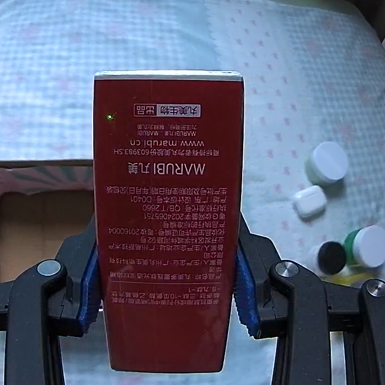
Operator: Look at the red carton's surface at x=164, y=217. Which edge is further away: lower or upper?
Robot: The lower edge
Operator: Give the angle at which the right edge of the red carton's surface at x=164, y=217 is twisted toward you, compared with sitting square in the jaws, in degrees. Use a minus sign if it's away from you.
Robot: 0
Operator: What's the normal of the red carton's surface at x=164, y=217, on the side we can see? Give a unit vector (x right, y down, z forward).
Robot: [0.08, 0.27, -0.96]
